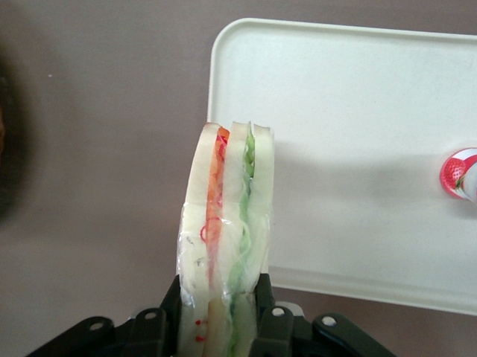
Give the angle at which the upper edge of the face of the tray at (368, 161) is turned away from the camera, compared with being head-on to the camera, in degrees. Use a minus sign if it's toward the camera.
-11
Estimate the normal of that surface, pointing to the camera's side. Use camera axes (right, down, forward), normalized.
(-0.10, 0.24, -0.97)
